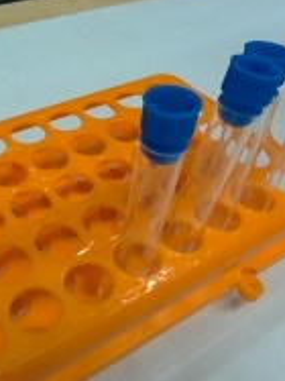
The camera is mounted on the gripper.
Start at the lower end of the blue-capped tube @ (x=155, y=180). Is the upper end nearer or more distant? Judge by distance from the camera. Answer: nearer
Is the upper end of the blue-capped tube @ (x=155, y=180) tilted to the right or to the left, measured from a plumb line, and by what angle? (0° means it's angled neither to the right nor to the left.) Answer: 0 deg
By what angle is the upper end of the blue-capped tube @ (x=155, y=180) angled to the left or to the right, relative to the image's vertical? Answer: 14 deg right
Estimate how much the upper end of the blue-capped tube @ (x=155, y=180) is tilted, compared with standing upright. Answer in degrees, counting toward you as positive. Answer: 5
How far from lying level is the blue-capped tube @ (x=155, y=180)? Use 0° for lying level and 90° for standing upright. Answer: 85 deg
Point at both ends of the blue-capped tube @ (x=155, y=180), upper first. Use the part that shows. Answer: (x=178, y=86) and (x=132, y=274)
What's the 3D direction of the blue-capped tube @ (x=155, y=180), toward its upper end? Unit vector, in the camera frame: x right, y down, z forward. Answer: (0.14, -0.64, -0.75)
